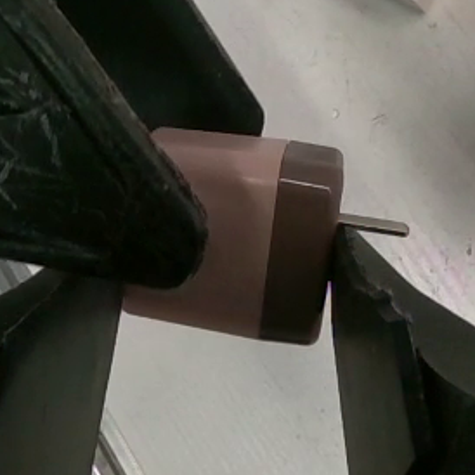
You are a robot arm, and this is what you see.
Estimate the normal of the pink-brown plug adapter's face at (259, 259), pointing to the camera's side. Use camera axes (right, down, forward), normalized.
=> [-0.12, 0.34, -0.93]
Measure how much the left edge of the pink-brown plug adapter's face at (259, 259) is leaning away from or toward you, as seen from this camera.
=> away from me by 6°
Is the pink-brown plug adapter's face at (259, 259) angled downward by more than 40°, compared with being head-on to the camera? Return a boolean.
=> false
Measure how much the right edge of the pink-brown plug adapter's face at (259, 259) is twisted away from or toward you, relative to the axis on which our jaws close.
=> toward me by 5°
